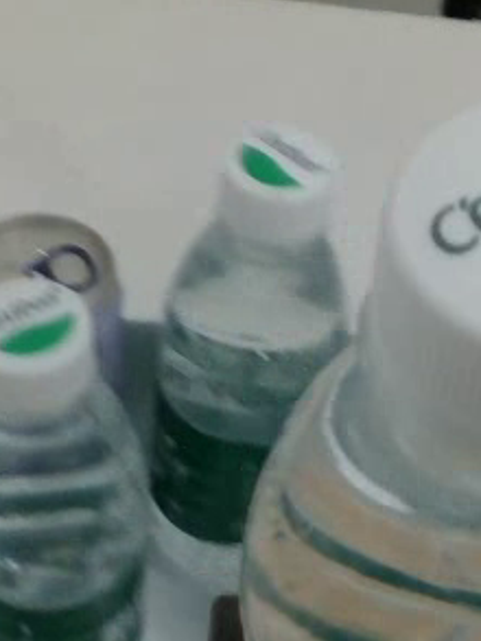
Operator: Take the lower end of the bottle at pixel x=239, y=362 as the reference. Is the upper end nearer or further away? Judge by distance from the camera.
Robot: nearer
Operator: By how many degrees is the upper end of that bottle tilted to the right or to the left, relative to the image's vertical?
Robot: 16 deg right
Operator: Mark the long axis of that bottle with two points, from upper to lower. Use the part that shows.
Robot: x=303, y=132 and x=178, y=580
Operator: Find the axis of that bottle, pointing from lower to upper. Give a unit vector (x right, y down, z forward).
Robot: (0.20, -0.74, -0.64)
